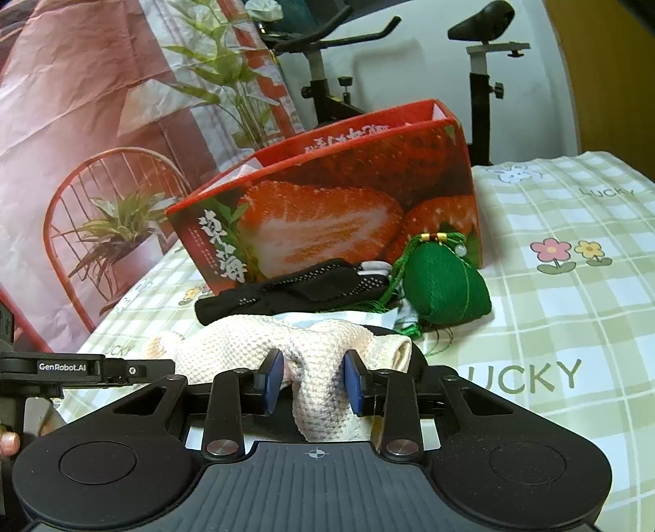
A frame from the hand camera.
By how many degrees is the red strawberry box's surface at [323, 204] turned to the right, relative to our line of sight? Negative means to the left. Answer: -18
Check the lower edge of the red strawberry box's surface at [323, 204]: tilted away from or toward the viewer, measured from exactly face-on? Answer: Away from the viewer.
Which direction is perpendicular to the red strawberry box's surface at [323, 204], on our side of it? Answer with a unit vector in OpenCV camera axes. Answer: [-0.28, 0.57, -0.77]
